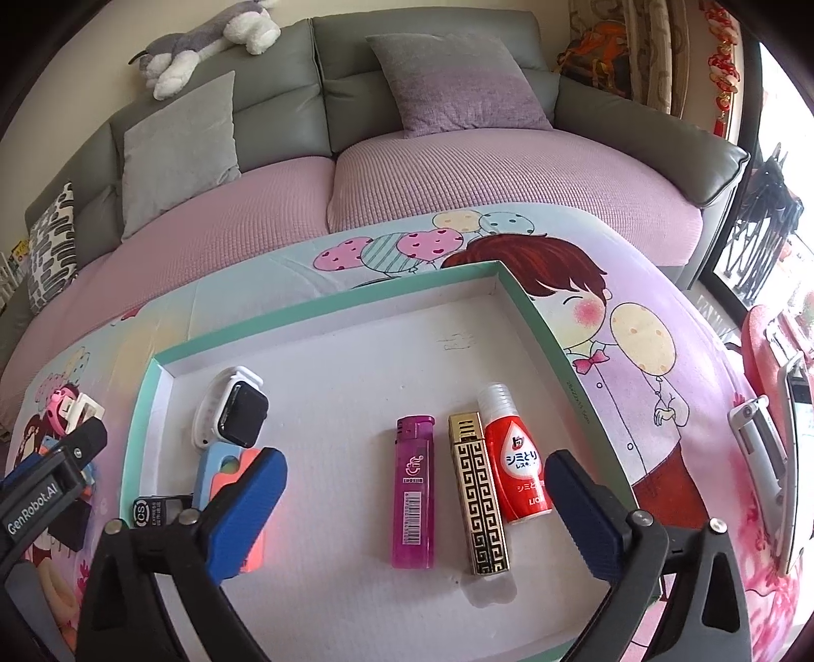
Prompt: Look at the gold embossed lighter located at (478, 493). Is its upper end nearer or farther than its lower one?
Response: farther

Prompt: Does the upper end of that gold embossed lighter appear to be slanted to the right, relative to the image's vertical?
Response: nope

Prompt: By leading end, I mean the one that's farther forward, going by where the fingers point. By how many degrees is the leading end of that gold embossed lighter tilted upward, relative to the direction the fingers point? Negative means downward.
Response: 41

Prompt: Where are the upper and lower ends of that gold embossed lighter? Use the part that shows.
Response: (462, 412) and (492, 574)

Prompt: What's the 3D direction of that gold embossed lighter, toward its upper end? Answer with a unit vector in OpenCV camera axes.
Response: x=-0.11, y=-0.77, z=0.63

